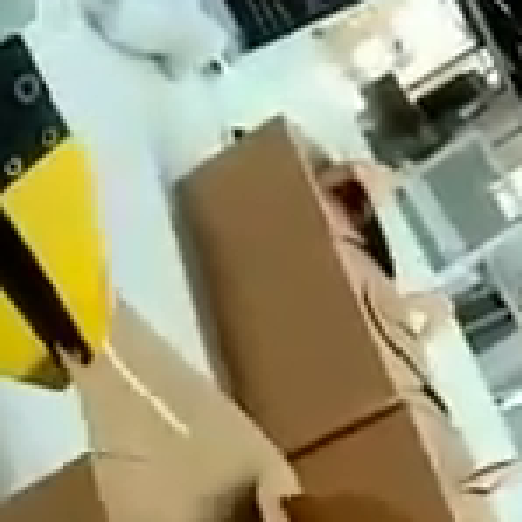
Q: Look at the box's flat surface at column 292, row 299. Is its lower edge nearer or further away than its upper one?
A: nearer
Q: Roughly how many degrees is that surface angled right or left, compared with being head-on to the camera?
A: left by 30°
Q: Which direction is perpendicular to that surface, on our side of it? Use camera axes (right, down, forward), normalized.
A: x=-0.51, y=-0.34, z=-0.79
